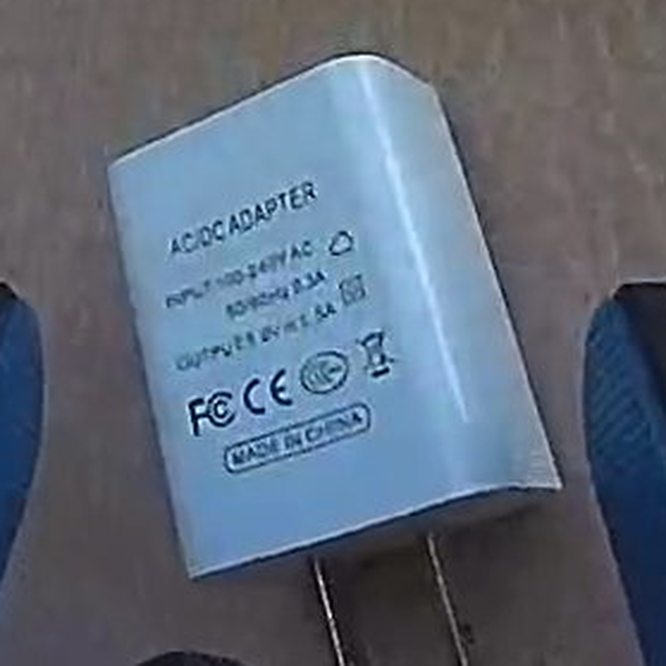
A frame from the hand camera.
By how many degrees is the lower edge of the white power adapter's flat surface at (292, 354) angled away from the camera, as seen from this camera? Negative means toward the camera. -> -8
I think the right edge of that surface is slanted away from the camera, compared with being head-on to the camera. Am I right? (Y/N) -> N
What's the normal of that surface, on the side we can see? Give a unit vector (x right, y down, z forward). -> (-0.46, -0.13, -0.88)
